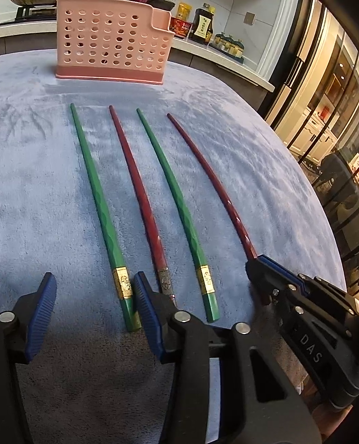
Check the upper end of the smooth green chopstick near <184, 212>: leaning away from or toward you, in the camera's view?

away

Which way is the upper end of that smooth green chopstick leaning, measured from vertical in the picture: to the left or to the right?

left

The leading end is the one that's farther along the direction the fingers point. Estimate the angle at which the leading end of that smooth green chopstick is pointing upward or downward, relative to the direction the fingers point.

44° up

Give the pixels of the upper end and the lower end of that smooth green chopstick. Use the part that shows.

<137, 108> and <214, 321>

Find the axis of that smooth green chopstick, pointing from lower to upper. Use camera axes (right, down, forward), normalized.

x=-0.29, y=-0.86, z=0.43

